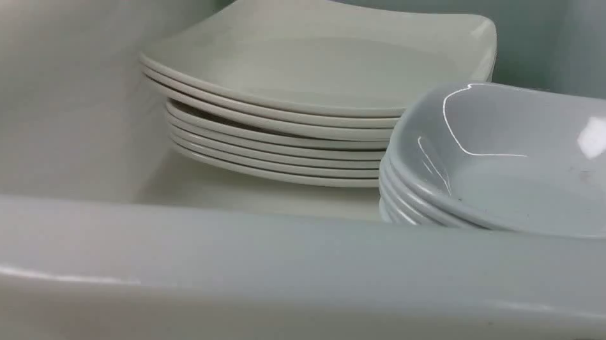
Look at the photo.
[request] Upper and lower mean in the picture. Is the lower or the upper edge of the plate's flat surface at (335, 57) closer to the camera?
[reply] the lower edge
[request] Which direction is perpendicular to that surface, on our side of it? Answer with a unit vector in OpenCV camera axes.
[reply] (-0.03, -0.84, -0.54)
